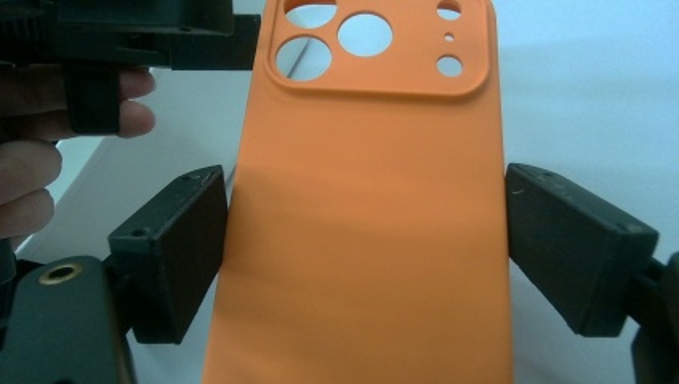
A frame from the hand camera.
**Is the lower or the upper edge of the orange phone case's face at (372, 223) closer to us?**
lower

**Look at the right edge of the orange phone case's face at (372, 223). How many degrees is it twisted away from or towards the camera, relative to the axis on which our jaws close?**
4° towards

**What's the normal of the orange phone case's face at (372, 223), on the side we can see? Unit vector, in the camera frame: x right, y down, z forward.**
x=-0.06, y=-0.25, z=-0.97

